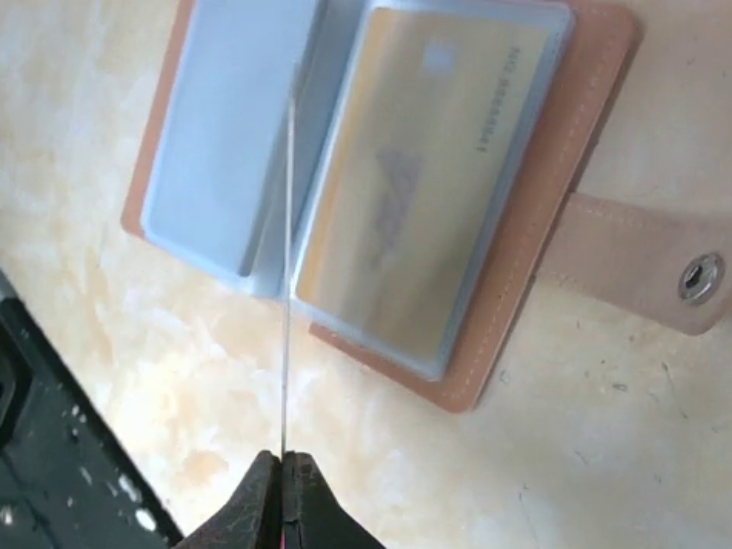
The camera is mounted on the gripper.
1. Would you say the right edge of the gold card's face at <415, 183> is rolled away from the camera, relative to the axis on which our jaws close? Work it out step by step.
Normal (right, down, forward): [-0.58, -0.04, -0.82]
Line between the fingertips: [0.99, 0.01, 0.10]
Result: No.
